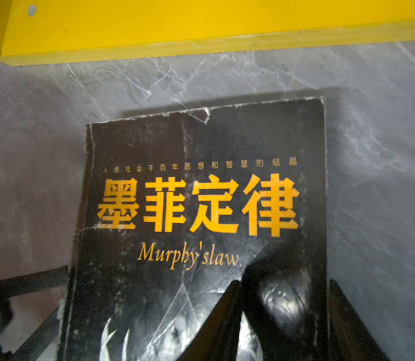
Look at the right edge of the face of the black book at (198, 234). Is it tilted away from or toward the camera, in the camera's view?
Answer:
Toward the camera
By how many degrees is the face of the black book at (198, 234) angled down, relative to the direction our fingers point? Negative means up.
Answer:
-34
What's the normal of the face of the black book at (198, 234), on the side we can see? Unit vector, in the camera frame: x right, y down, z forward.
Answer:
[-0.55, -0.11, -0.83]
